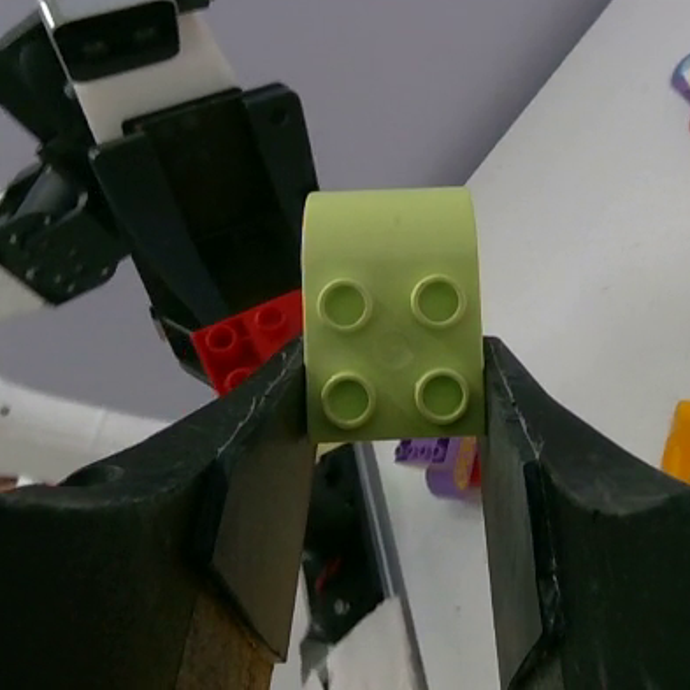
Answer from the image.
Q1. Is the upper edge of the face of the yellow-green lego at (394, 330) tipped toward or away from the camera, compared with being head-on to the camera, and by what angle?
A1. 4° away

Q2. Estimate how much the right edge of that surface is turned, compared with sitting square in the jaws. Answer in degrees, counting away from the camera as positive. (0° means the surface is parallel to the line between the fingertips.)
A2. 4

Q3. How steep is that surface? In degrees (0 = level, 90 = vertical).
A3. 62°

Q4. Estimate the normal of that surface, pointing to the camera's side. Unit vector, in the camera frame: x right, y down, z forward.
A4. [-0.05, -0.05, -1.00]

